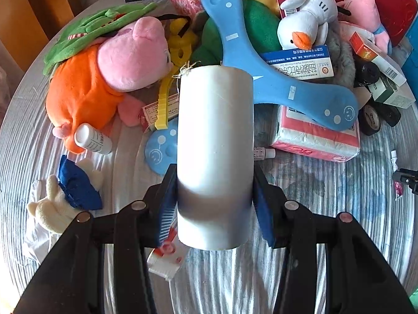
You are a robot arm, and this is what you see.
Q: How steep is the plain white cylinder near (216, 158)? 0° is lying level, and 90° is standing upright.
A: 21°
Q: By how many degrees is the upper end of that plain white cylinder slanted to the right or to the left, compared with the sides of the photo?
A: 1° to the left
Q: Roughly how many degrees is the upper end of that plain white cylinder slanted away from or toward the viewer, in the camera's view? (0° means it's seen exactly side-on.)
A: 7° toward the viewer
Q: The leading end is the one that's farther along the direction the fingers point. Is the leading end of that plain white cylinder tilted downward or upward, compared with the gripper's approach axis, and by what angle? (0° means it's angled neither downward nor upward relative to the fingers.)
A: 69° upward
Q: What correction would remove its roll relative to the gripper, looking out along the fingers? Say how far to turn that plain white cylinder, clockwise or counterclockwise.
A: Turn it 1° clockwise
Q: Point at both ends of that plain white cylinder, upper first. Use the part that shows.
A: (215, 65) and (217, 250)
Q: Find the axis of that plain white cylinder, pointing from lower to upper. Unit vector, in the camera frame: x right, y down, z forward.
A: (-0.01, -1.00, -0.09)
